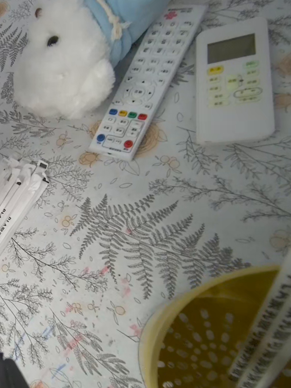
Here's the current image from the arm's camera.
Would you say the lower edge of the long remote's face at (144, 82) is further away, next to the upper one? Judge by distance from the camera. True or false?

false

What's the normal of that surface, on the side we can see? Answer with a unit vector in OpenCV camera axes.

x=0.08, y=-0.33, z=-0.94

